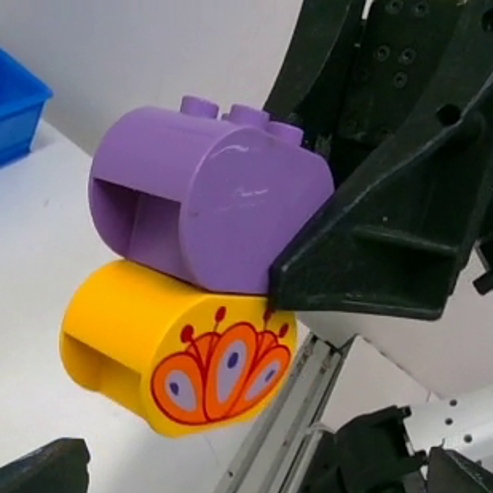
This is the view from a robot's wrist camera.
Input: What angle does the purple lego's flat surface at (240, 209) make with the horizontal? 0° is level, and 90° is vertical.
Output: 58 deg
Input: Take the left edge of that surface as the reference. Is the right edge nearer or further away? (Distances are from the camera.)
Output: further away
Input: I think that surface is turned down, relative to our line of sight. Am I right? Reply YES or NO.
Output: YES
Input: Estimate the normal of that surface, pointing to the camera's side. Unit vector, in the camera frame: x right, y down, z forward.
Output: x=0.76, y=0.25, z=-0.60
